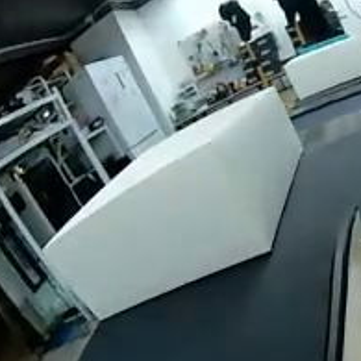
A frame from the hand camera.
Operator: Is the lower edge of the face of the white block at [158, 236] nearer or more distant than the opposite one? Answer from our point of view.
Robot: More distant.
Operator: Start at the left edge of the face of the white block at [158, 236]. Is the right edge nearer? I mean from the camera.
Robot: Yes.
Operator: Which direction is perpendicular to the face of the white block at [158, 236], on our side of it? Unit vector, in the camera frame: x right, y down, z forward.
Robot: [-0.35, 0.35, -0.87]
